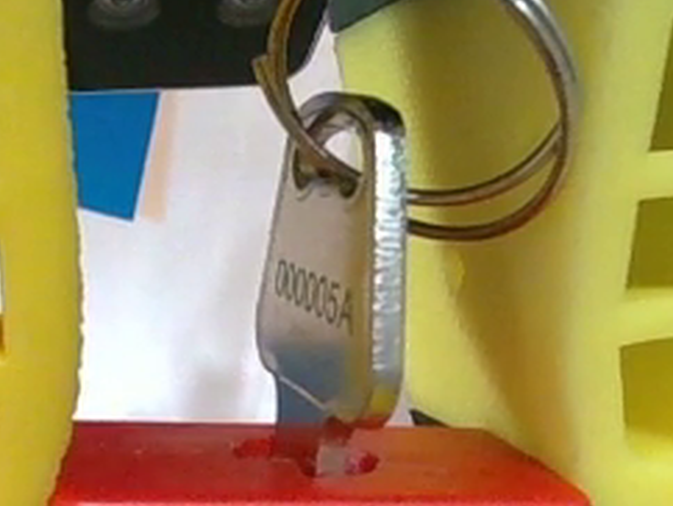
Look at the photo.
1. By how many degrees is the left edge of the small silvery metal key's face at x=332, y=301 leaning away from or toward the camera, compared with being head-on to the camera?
Away by 59 degrees
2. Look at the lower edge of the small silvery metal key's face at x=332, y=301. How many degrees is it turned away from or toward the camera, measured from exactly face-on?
Toward by 8 degrees
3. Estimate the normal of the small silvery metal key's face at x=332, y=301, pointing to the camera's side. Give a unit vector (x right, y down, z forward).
[-0.86, -0.09, -0.51]
